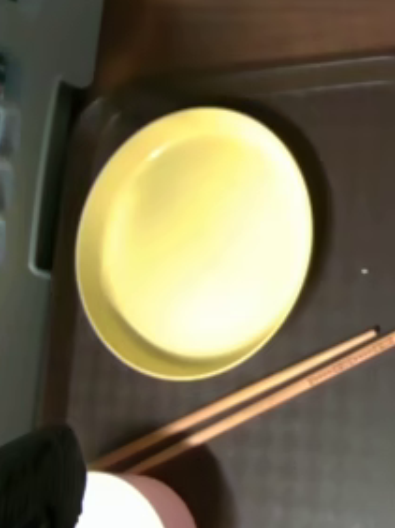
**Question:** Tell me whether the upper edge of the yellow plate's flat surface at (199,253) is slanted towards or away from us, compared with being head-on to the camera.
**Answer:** Away.

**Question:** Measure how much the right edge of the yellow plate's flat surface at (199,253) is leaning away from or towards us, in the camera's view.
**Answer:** Towards by 34 degrees.

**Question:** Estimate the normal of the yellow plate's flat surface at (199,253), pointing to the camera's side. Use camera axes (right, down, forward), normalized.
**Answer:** [-0.55, -0.10, -0.83]

